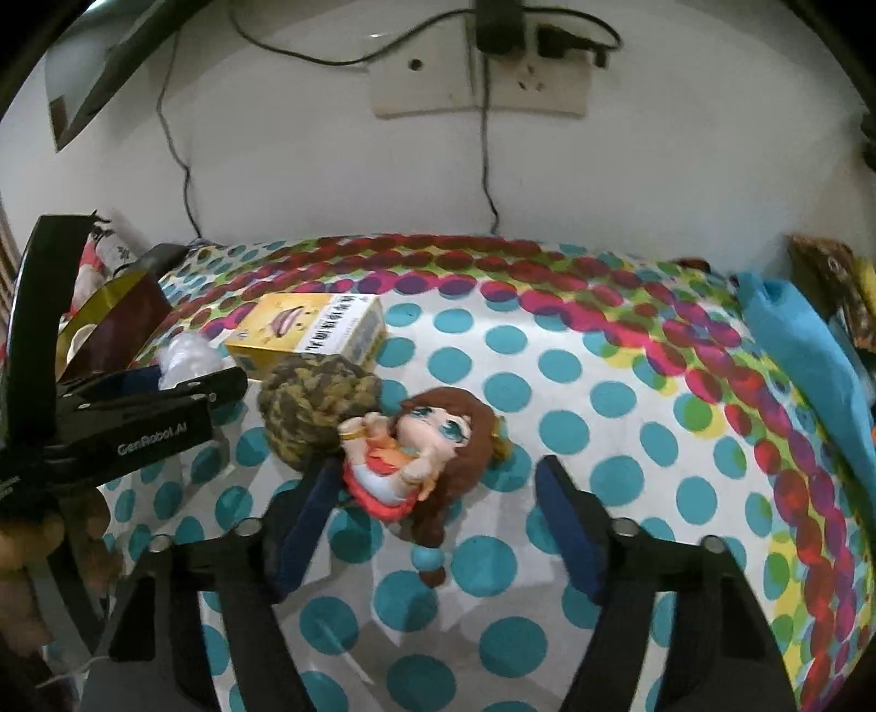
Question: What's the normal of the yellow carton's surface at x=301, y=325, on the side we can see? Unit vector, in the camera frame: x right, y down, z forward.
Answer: (-0.11, -0.70, -0.70)

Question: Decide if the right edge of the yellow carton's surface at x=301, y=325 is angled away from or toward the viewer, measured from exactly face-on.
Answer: Toward.

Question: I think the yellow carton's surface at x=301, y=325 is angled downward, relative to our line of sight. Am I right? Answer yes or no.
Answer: No.

